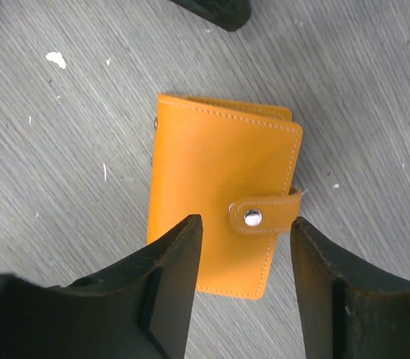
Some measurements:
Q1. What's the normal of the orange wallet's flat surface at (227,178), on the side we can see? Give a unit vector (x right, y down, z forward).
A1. (-0.11, 0.23, -0.97)

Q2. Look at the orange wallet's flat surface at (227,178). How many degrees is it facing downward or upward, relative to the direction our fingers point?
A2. 36° up

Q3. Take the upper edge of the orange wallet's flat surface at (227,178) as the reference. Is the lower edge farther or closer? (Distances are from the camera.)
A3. farther

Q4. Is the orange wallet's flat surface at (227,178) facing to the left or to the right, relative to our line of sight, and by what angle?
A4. 3° left

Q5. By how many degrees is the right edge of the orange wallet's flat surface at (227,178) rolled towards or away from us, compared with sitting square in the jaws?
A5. 1° away

